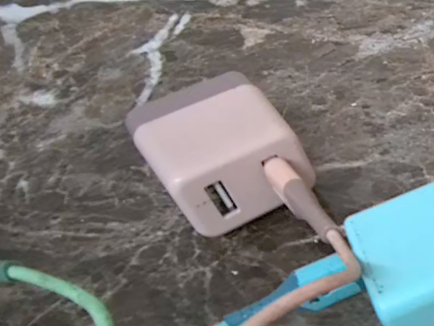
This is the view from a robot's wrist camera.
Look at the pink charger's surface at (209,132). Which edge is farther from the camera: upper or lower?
Upper
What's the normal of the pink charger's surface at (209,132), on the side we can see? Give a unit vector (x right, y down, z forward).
(-0.37, -0.71, -0.60)
